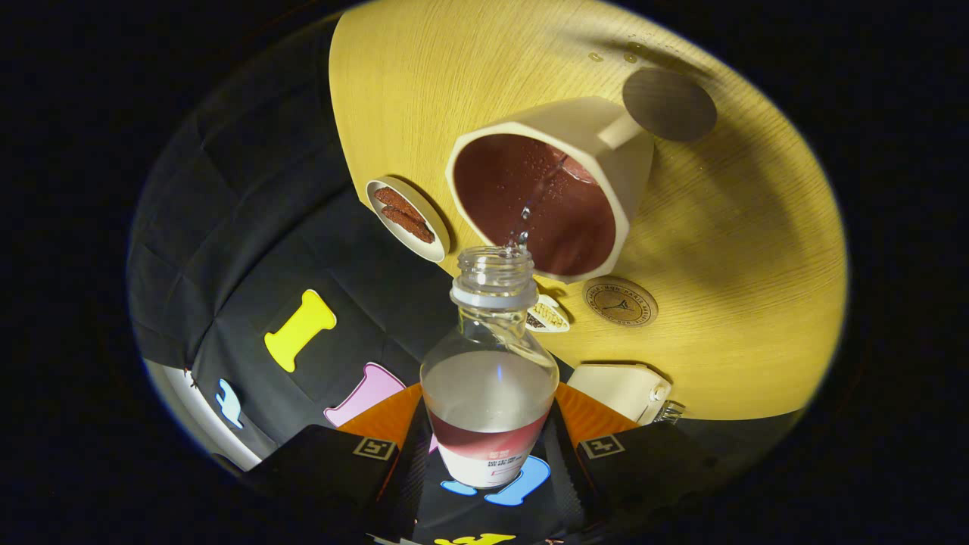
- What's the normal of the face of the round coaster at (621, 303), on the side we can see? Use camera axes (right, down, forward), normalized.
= x=-0.65, y=0.66, z=-0.38
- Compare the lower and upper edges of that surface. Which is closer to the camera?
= Upper
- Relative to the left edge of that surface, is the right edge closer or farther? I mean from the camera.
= Closer
